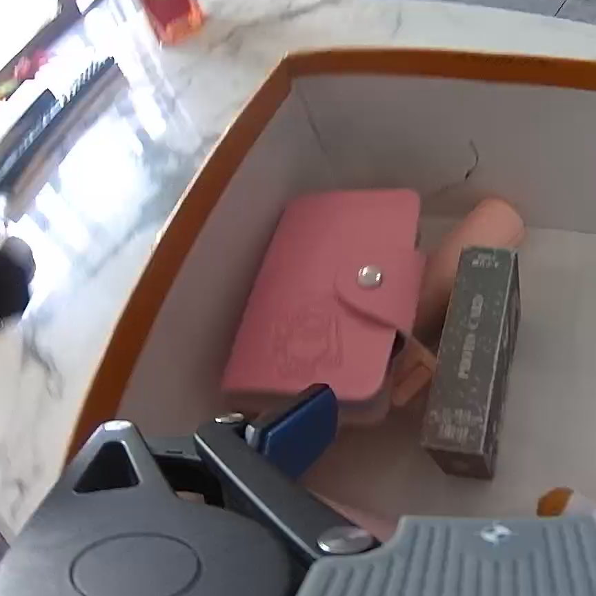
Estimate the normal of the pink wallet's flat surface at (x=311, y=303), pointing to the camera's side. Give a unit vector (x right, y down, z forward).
x=-0.36, y=-0.54, z=-0.76
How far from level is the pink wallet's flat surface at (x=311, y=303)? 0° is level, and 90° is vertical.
2°
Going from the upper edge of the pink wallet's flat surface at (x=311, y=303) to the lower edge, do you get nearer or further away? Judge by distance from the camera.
nearer
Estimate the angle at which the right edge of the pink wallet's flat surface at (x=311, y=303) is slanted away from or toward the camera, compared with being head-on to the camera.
toward the camera by 24°
